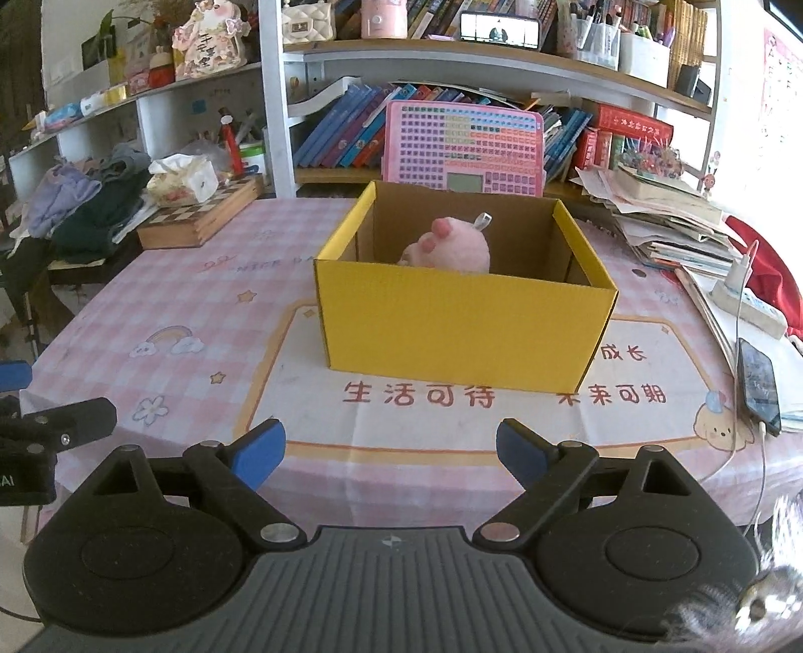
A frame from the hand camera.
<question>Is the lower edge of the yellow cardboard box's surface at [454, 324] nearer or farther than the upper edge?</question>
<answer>Farther</answer>
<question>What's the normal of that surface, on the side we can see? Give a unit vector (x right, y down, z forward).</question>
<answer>x=-0.14, y=0.63, z=-0.77</answer>
